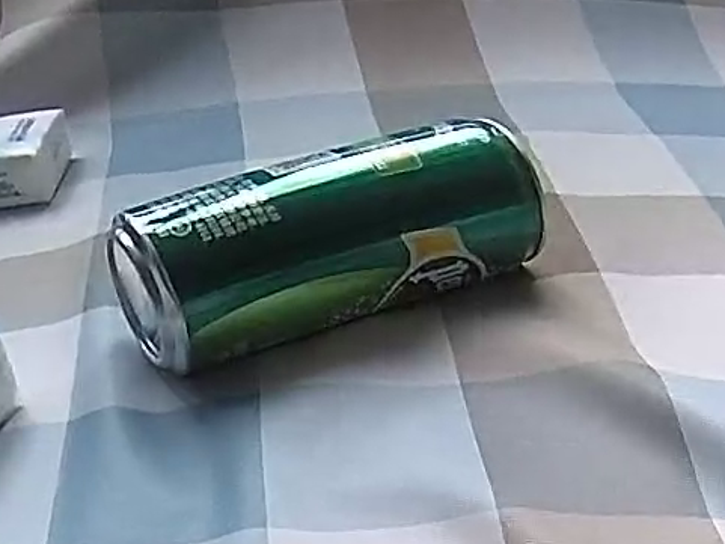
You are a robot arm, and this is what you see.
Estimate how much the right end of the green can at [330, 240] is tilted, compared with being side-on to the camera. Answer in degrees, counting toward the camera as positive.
-24
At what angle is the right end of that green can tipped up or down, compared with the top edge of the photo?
17 degrees up
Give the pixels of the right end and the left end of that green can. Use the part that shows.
[540, 183] and [122, 309]
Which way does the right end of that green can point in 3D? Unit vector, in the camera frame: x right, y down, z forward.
(0.86, -0.30, 0.40)
